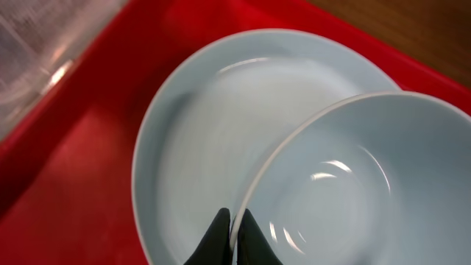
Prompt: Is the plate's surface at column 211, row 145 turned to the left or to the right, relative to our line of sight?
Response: right

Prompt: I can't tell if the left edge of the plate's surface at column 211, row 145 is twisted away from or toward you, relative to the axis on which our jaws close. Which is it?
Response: toward

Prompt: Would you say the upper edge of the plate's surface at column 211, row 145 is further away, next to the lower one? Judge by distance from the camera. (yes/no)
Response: yes

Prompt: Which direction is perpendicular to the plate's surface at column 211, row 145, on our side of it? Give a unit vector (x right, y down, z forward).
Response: (0.23, -0.28, -0.93)

